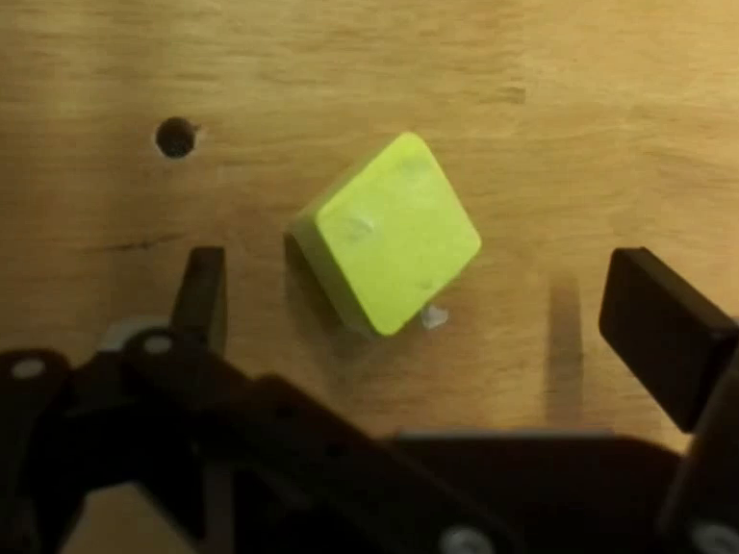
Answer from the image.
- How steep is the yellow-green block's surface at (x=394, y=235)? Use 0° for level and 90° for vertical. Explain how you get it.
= Normal (right, down, forward): [0.32, 0.04, -0.95]
Up: [0.25, 0.00, -0.97]
Result: 5°
